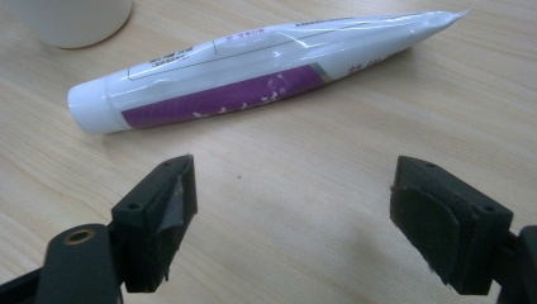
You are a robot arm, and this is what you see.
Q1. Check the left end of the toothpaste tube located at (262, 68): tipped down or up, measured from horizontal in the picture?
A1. down

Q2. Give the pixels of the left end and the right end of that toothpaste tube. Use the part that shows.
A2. (72, 114) and (466, 20)

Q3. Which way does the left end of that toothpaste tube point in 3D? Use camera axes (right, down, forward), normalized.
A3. [-0.97, 0.23, 0.00]

